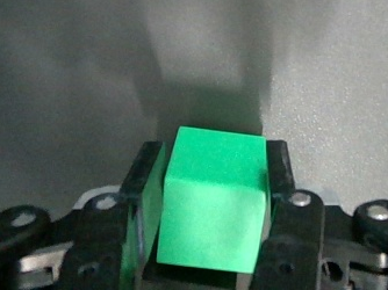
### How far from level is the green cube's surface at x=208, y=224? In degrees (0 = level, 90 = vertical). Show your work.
Normal (right, down, forward): (-0.16, 0.46, -0.87)
Up: (-0.10, 0.53, -0.84)
Result: 5°

